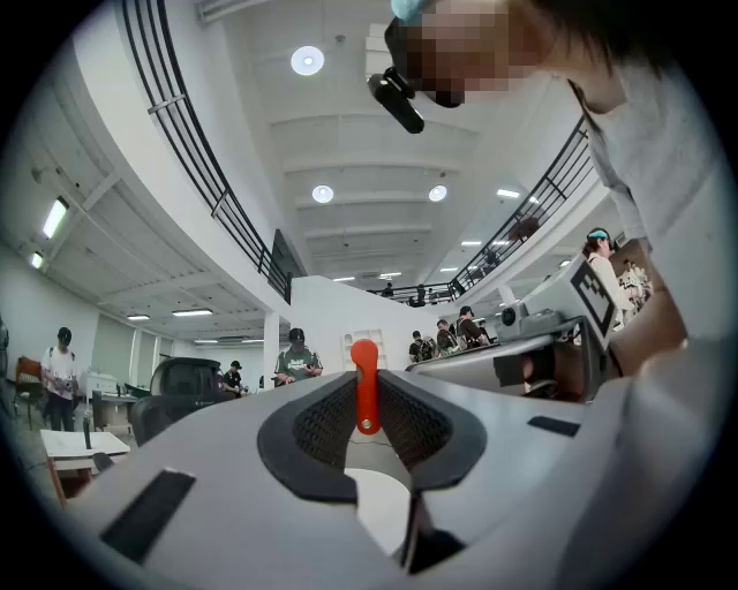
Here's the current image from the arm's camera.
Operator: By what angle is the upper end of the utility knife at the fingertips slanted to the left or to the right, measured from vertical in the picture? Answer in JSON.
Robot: {"direction": "left", "degrees": 1}
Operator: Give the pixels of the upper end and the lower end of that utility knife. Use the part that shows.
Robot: (366, 339) and (367, 434)
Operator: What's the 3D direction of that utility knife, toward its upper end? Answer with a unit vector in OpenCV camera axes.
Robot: x=-0.01, y=-1.00, z=0.10
